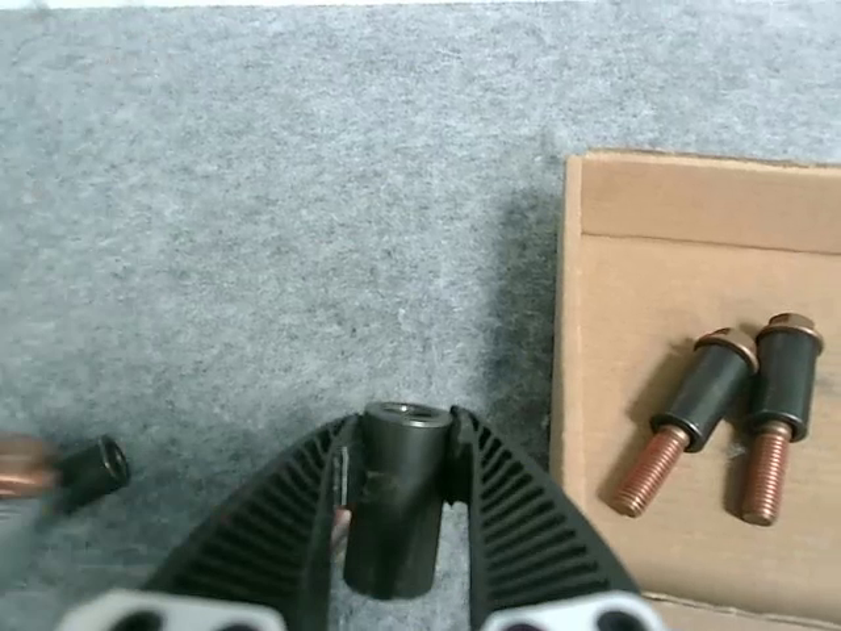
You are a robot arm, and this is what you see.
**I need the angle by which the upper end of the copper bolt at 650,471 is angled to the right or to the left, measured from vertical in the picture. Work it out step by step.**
Ends: upper 679,428; lower 621,513
Result: 34 degrees right.

